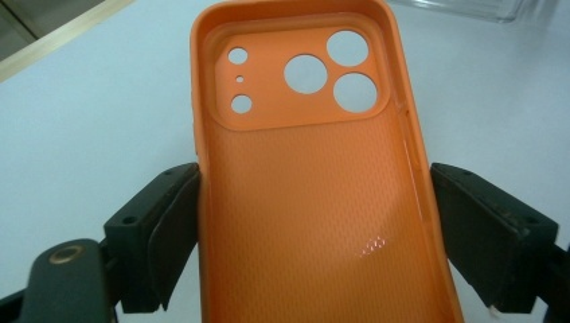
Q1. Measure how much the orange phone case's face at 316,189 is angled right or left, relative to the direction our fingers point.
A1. 0°

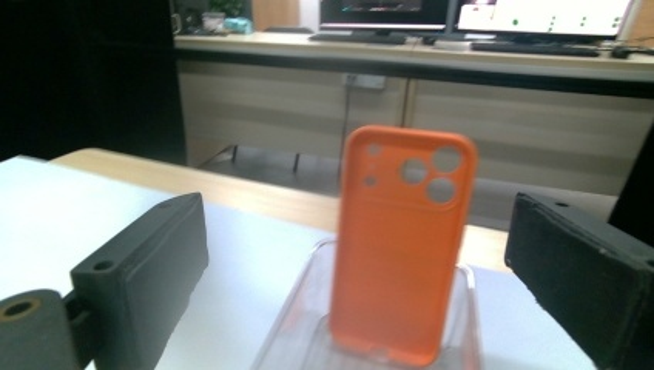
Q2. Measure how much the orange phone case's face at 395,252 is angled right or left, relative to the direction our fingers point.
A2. 16° left

